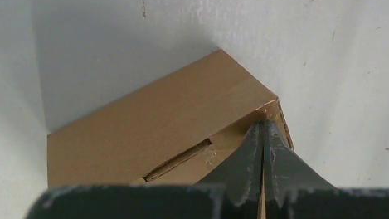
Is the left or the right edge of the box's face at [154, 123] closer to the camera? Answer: The right edge
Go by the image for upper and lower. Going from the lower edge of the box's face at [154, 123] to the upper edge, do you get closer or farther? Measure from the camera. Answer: Farther
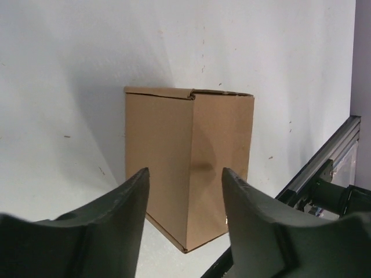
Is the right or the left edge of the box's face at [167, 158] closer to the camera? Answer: The right edge
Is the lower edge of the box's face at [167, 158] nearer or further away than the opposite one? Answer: Further away
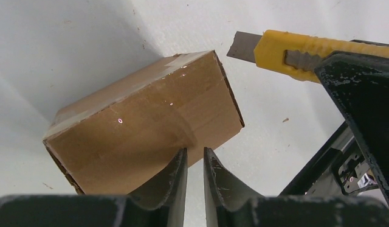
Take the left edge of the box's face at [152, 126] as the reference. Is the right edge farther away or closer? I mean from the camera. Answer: Farther away
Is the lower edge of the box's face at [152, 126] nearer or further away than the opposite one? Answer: Further away
